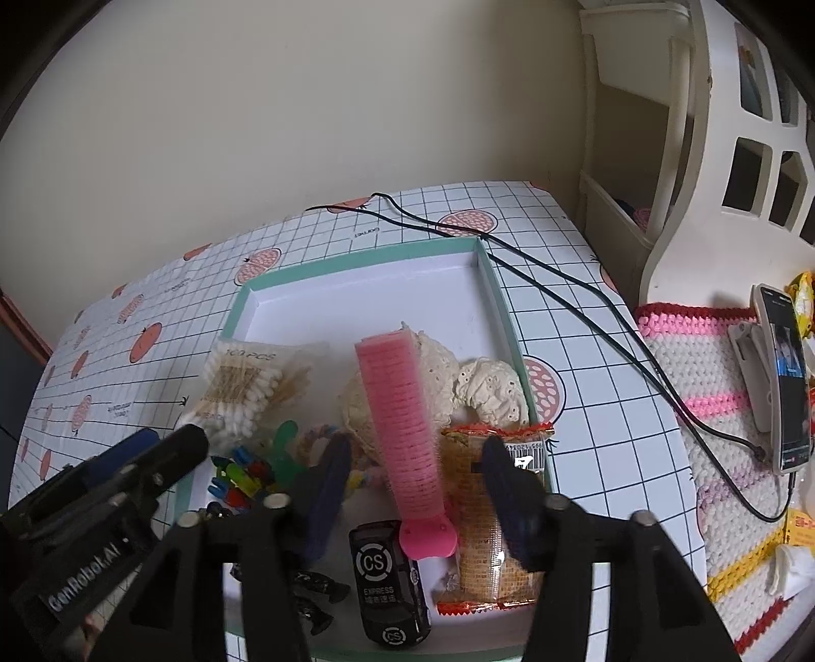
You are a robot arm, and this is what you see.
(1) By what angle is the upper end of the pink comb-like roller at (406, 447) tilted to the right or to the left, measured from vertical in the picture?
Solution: Left by 12°.
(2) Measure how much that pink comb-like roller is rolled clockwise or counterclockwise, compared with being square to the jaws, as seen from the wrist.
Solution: CCW by 10°.
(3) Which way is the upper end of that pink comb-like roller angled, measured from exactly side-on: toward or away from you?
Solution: Toward.
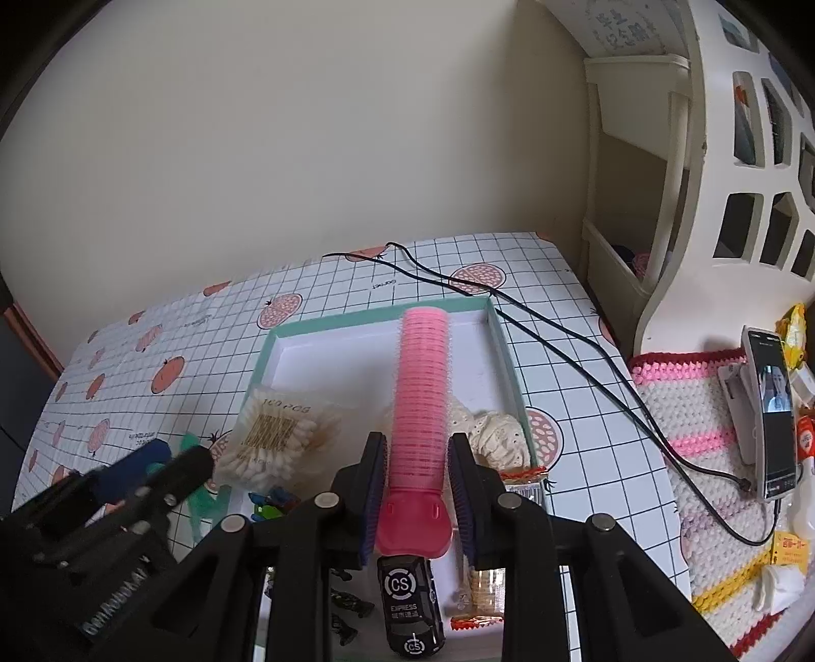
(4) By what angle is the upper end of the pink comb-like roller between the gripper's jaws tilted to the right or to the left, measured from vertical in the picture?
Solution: Right by 4°.
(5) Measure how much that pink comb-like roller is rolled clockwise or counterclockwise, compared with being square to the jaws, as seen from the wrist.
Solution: CW by 6°.
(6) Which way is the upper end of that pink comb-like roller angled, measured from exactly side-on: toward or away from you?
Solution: Away.
